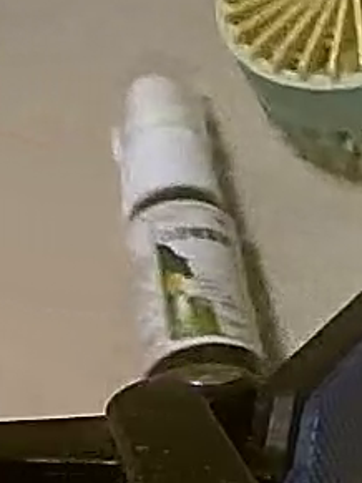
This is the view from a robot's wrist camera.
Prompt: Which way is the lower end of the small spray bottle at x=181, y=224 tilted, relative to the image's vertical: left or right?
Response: right

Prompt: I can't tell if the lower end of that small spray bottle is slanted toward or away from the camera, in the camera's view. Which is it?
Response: toward

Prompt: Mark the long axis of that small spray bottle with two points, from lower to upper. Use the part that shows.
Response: x=213, y=373 and x=153, y=73

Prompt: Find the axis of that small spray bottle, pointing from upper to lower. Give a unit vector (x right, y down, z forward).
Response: x=0.14, y=0.71, z=-0.69

